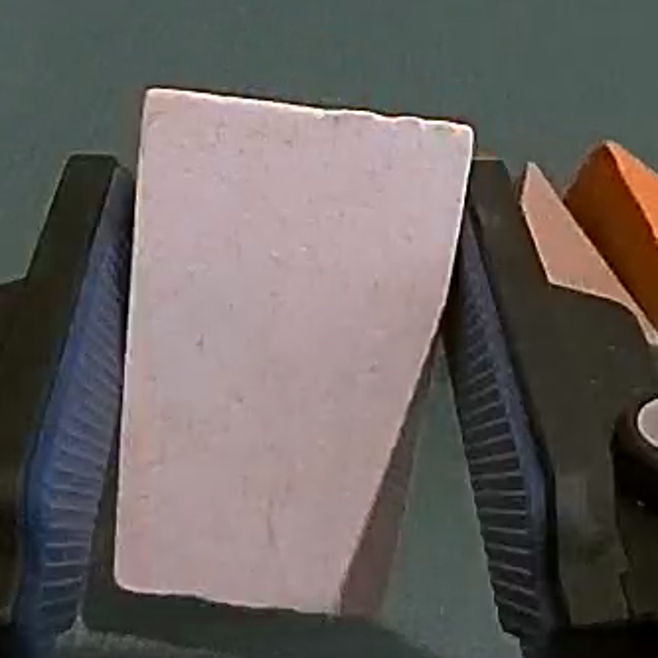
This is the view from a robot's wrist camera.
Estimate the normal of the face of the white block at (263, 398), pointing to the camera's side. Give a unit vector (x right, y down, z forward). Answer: [0.00, 0.52, -0.86]
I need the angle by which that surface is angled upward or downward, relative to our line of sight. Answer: 34 degrees down
